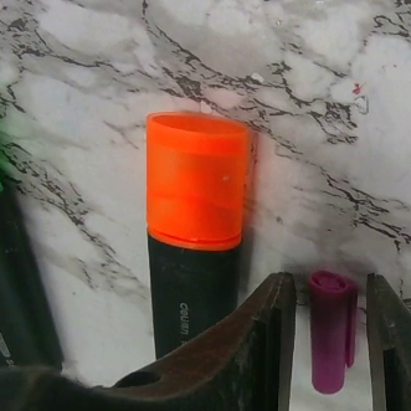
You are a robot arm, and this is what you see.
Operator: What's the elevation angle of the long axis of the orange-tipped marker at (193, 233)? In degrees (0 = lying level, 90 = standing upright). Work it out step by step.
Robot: Ends: upper (195, 113); lower (193, 355)
Axis, lower to upper (right, down, forward): (0.02, -0.91, -0.42)
Up: (-0.38, 0.37, -0.85)
Result: 1 degree
